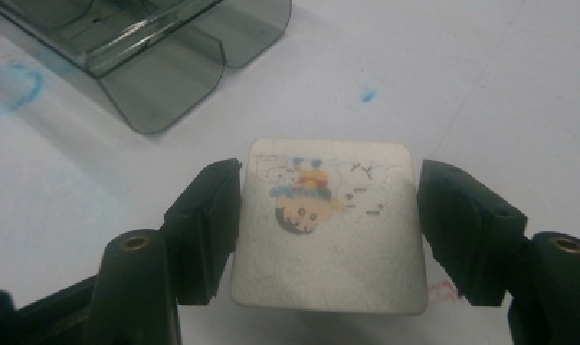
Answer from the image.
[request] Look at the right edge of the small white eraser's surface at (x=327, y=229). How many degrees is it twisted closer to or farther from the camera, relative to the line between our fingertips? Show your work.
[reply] Normal (right, down, forward): [-0.05, -0.36, -0.93]
Line between the fingertips: [1.00, 0.01, -0.04]
Result: closer to the camera by 1 degree
